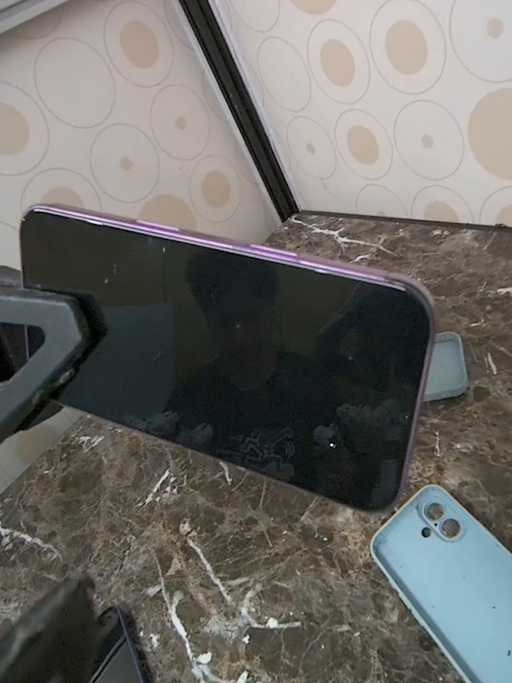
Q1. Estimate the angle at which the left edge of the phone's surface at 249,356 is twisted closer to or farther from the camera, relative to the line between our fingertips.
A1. Farther by 21°

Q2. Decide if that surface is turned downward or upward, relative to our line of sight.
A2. Down

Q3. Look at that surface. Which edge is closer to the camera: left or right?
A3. Right

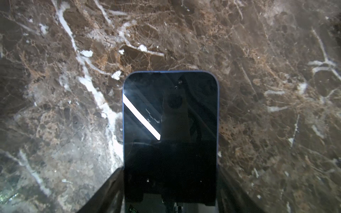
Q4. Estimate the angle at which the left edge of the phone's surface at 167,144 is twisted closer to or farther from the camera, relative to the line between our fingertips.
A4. Farther by 3°

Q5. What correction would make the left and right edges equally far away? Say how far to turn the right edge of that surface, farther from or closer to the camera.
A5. Turn it farther from the camera by 4°

